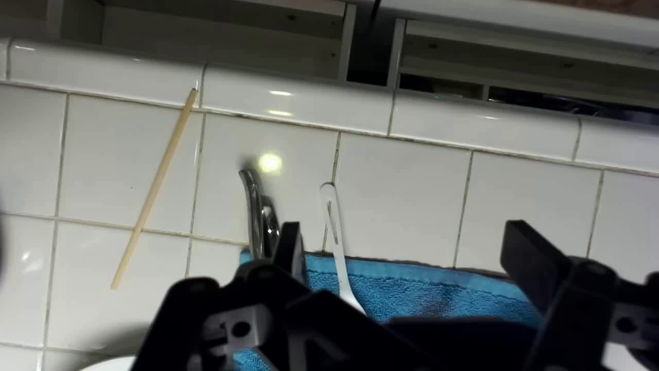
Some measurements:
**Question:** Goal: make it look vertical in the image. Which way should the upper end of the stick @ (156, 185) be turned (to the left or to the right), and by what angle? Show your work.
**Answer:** Ends: upper (195, 89); lower (113, 289)
Result: Turn it 22 degrees to the left.

